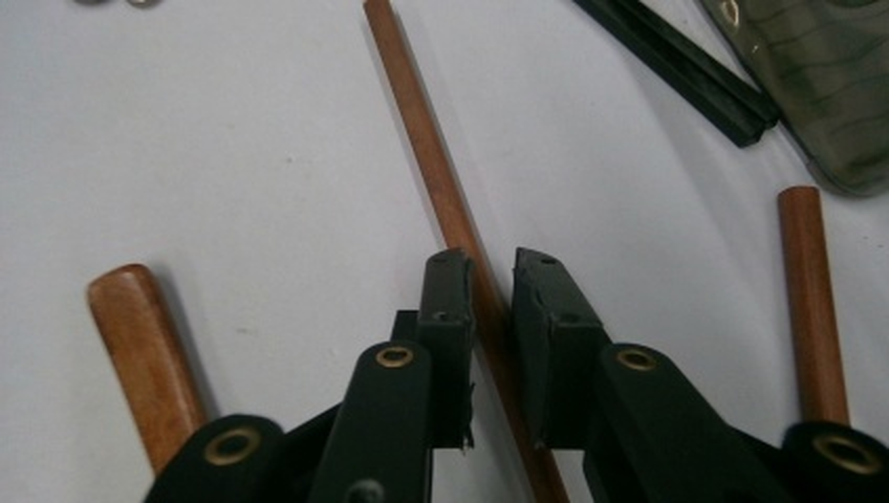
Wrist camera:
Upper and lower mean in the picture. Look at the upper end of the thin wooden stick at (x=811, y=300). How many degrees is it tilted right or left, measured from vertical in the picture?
left by 7 degrees
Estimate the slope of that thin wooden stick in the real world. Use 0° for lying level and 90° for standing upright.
1 degree
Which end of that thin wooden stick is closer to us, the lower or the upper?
lower
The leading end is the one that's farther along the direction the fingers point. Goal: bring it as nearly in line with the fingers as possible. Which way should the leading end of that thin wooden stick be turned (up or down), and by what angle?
turn it down by 55 degrees
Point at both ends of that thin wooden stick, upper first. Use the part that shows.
(x=797, y=186) and (x=827, y=422)
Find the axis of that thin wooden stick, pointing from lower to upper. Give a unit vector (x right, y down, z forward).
x=0.11, y=-0.95, z=0.29
